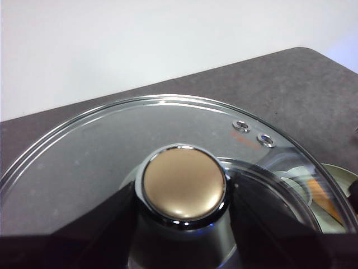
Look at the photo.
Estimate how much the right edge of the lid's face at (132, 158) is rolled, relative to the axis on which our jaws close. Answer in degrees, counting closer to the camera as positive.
-4

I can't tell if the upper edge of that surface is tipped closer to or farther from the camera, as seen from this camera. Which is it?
Farther

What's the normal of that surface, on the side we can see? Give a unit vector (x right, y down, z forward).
(0.05, -0.64, -0.77)

